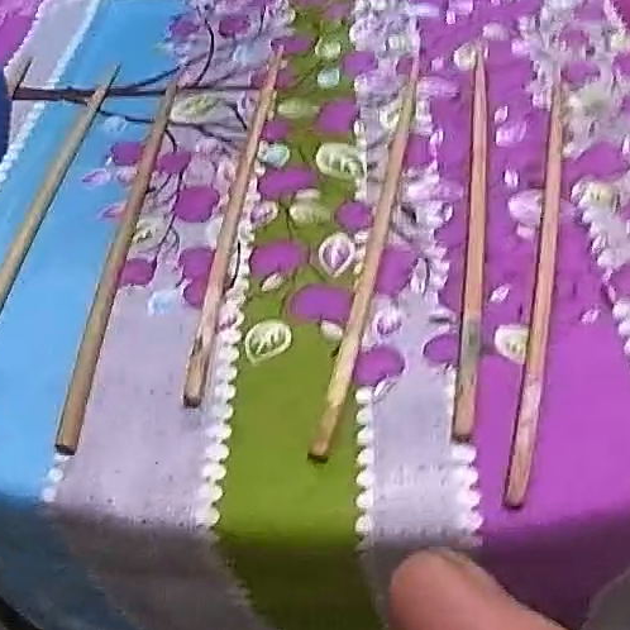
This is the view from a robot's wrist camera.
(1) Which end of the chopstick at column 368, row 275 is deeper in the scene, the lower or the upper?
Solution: Upper
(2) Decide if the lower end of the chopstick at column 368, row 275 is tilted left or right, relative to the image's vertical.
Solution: Left
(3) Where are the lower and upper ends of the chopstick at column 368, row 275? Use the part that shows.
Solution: column 318, row 461 and column 412, row 83
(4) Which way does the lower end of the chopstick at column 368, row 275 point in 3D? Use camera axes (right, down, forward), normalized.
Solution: (-0.23, 0.79, -0.56)
